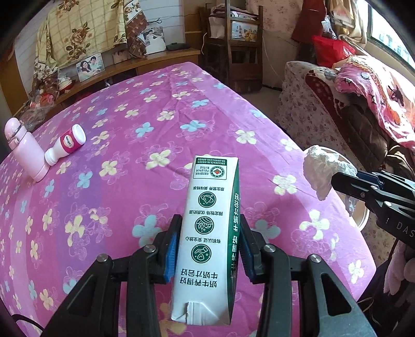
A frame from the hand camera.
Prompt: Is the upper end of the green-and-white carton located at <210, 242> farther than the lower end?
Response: yes

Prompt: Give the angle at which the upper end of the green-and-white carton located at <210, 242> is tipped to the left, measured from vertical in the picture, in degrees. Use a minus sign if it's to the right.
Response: -5

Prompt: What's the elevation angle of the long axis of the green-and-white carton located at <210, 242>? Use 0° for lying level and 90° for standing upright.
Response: 3 degrees

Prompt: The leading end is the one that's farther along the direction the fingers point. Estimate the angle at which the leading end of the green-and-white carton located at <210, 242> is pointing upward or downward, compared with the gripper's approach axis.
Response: upward by 42 degrees

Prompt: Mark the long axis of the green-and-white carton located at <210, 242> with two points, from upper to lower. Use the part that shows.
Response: <217, 155> and <201, 326>

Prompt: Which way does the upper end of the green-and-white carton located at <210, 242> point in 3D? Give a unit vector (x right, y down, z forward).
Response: (0.09, -0.81, 0.58)

